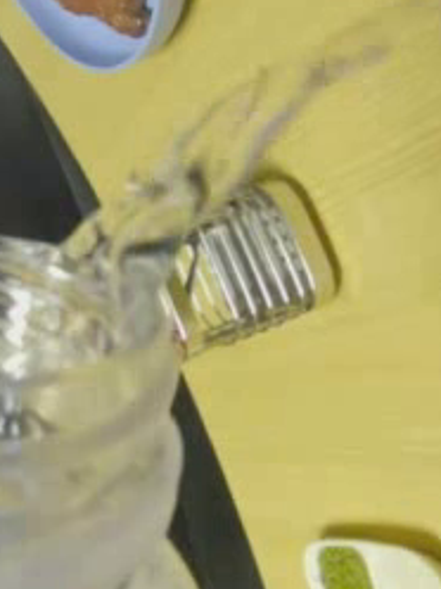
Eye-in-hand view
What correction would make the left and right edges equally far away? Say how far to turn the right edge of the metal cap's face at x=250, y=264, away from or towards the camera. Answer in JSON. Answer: {"turn": "away", "degrees": 8}
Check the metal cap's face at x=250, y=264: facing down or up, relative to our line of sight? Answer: down
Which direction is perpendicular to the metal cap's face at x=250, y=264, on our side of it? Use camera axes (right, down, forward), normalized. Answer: (-0.18, 0.22, -0.96)
